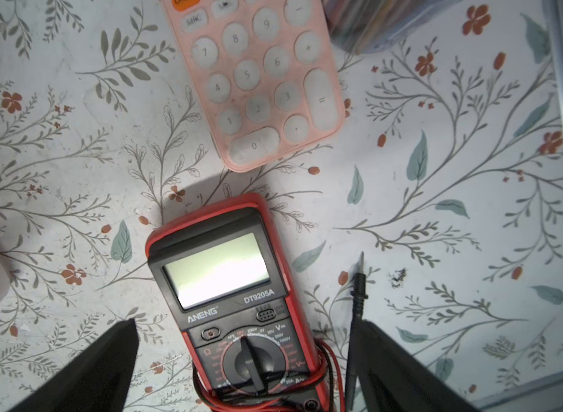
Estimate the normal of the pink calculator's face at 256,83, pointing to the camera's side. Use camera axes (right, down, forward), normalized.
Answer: (0.15, 0.23, -0.96)
